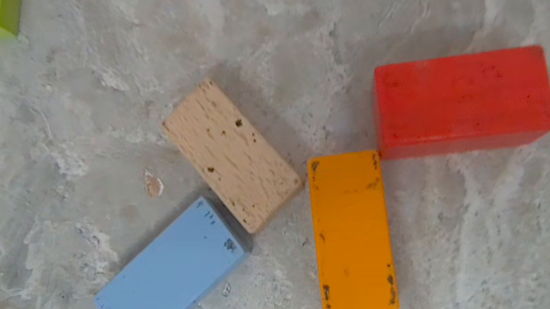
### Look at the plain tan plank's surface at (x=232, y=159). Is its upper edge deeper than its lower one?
yes

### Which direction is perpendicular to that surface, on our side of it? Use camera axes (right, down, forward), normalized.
x=-0.14, y=-0.16, z=-0.98

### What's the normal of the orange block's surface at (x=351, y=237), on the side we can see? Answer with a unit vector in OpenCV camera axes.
x=-0.16, y=-0.18, z=-0.97

